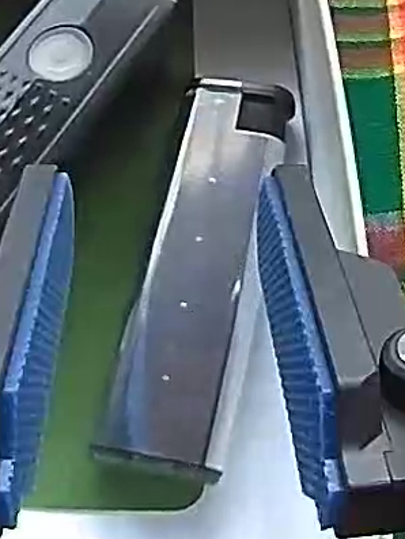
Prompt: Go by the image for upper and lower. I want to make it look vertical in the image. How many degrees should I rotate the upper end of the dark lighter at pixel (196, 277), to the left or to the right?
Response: turn it 13° left

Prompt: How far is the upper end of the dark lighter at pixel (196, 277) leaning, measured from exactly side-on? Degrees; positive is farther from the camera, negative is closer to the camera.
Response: 23

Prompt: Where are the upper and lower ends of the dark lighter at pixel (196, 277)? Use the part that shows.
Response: (240, 79) and (147, 472)

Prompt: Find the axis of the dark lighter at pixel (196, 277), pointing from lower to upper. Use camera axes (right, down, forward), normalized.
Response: [0.20, -0.90, 0.38]

